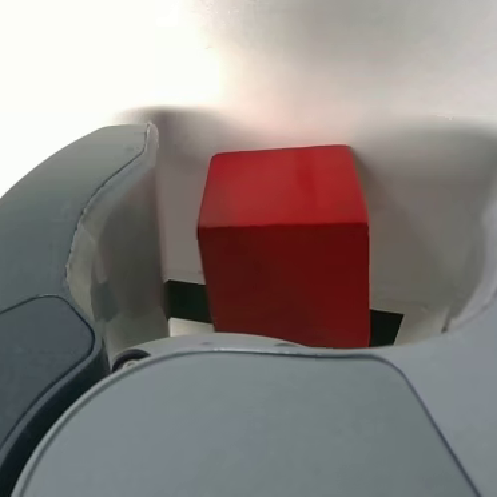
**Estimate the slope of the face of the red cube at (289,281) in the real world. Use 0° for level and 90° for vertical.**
3 deg

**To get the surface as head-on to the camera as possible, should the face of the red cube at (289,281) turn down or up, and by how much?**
Turn it up by 37 deg

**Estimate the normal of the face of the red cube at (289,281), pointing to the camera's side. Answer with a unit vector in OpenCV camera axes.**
x=-0.01, y=0.55, z=-0.83

